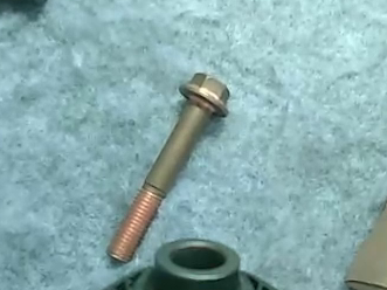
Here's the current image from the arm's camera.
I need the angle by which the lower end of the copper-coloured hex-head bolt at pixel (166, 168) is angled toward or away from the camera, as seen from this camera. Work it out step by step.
Ends: lower (115, 259); upper (216, 78)
Axis, upper to lower (right, down, forward): (-0.49, 0.87, -0.12)
Result: 4° toward the camera.
